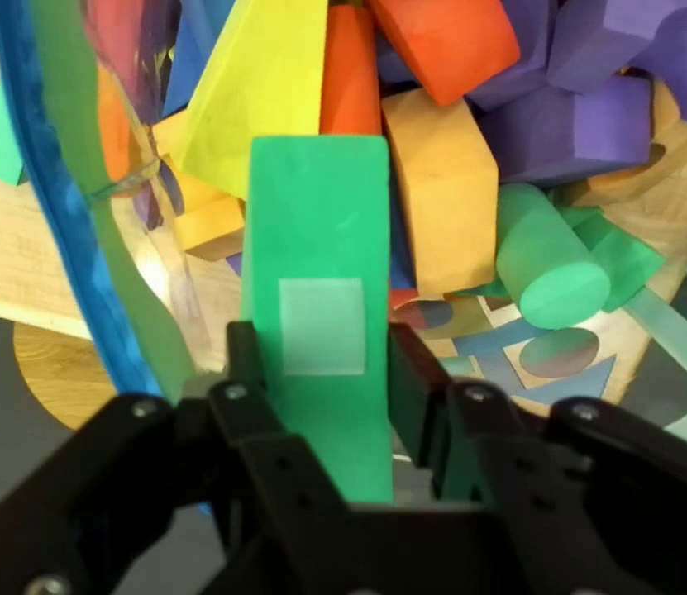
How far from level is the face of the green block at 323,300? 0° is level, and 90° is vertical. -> 27 degrees.
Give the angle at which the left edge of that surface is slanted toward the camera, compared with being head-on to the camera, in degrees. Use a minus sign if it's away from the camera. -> 7
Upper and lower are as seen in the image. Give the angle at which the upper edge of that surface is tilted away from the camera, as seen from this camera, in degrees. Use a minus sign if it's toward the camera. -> 2
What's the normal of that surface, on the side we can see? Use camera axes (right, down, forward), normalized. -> x=0.15, y=-0.03, z=-0.99
